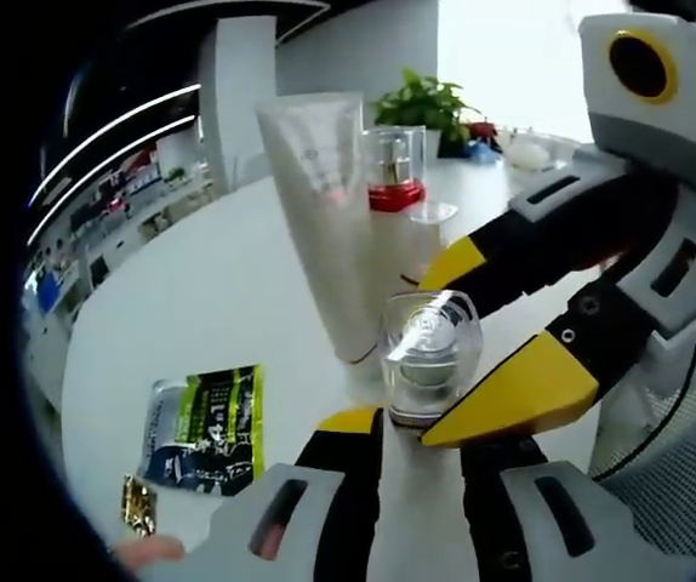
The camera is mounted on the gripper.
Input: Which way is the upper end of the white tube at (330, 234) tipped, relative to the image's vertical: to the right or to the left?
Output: To the left.
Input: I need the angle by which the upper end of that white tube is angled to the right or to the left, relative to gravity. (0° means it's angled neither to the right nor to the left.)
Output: 2° to the left.
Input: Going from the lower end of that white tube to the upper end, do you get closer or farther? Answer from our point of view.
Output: Closer.
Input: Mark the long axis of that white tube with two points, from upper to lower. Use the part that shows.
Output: (307, 91) and (369, 377)
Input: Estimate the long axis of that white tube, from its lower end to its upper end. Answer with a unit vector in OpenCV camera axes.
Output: x=-0.20, y=-0.80, z=-0.56
